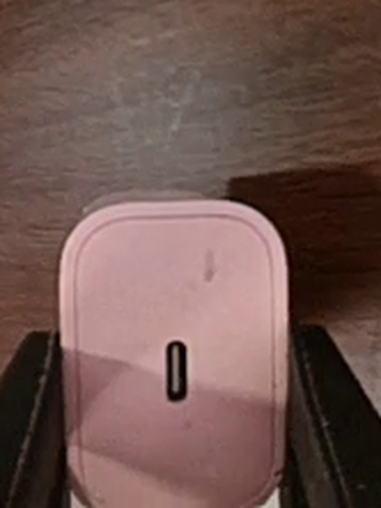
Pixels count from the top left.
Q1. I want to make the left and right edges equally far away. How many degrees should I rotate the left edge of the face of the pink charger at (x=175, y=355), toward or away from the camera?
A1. turn it 2 deg toward the camera

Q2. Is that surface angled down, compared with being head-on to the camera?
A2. yes

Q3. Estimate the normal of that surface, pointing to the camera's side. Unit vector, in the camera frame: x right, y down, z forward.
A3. x=-0.01, y=0.11, z=-0.99

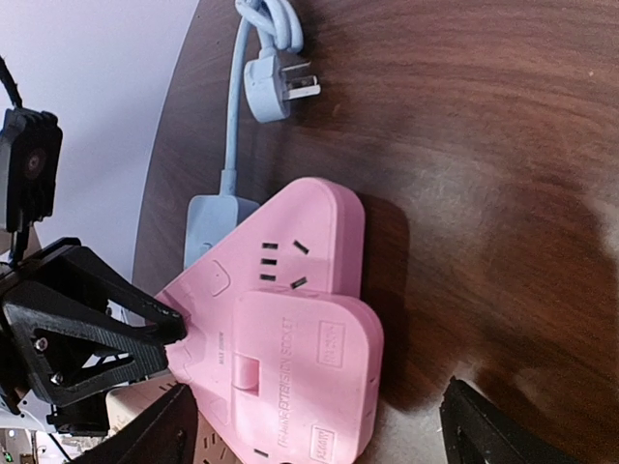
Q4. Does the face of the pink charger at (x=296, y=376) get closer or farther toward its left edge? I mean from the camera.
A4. farther

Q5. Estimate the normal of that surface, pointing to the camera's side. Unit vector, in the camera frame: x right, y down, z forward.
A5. x=-0.53, y=-0.09, z=-0.84

